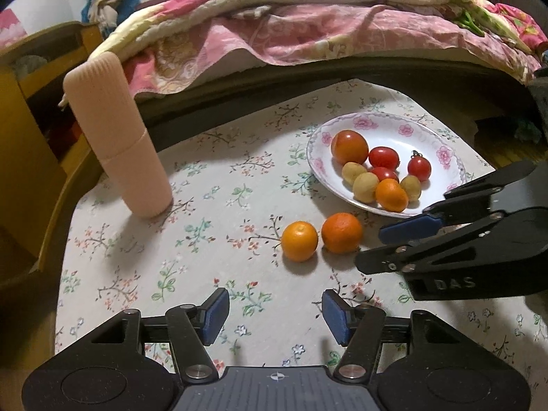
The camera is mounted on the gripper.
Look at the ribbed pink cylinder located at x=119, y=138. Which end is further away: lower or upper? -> lower
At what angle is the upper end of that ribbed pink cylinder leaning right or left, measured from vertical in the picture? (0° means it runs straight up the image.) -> left by 25°
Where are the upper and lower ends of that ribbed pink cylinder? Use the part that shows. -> x=88, y=60 and x=159, y=213
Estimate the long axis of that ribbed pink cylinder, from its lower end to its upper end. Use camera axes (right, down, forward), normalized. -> (-0.09, -0.70, -0.71)
